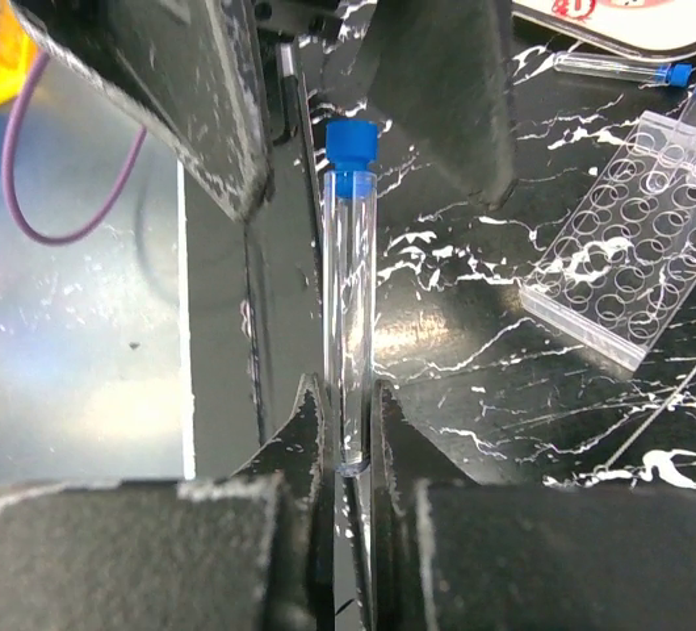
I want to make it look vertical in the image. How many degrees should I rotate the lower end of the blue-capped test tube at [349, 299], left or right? turn it left by 1°
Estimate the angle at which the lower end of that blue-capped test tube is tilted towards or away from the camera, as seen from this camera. away from the camera by 3°
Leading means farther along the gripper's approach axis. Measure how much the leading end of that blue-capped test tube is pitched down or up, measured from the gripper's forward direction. up by 45°
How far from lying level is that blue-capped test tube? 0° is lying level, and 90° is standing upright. 21°
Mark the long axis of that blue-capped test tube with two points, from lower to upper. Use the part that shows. [351, 475] and [347, 120]
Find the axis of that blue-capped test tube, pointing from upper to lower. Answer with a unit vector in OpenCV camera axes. [0.01, 1.00, 0.07]
